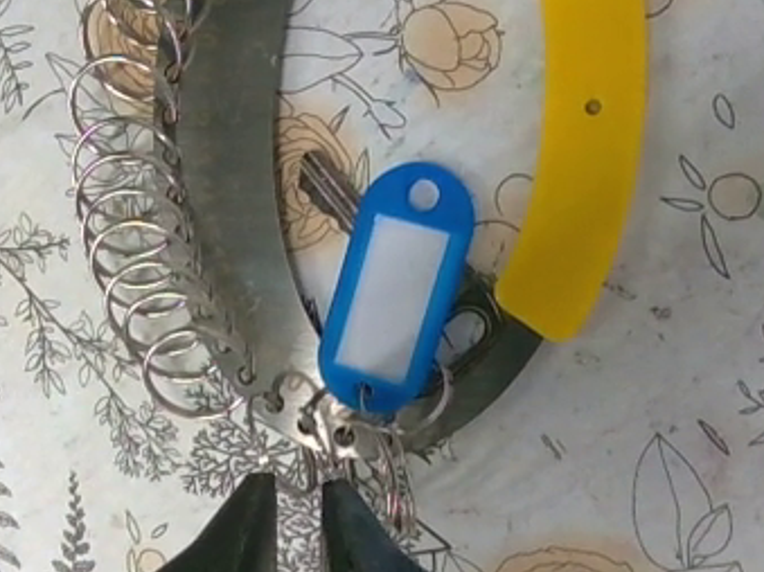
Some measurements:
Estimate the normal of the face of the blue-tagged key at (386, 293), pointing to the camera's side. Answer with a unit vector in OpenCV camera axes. (-0.17, -0.01, -0.99)
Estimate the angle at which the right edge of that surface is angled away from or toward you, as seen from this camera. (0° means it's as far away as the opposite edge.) 9° toward.
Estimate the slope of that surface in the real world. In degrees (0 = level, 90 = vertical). 4°.
